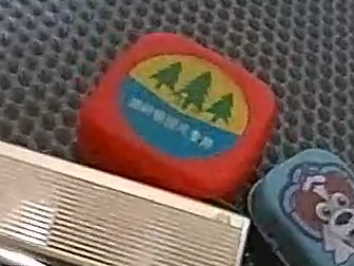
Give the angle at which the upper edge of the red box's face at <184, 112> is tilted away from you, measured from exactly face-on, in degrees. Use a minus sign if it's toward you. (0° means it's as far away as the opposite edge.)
34

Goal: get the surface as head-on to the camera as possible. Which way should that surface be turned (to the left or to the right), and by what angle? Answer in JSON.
{"turn": "left", "degrees": 14}

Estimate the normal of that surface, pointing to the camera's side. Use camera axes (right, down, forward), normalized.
[0.20, -0.52, -0.83]

